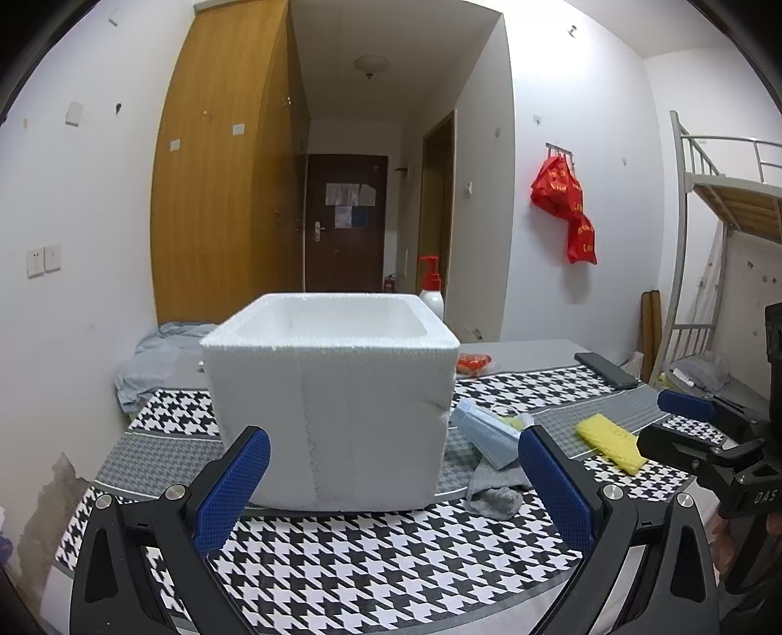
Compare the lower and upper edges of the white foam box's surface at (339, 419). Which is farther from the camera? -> lower
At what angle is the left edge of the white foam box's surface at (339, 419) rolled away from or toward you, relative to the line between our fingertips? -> 6° toward
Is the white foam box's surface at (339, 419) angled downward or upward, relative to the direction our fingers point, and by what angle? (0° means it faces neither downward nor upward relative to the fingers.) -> 4° down
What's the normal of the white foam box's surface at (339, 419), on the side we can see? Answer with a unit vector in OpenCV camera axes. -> (0.11, 0.27, -0.96)
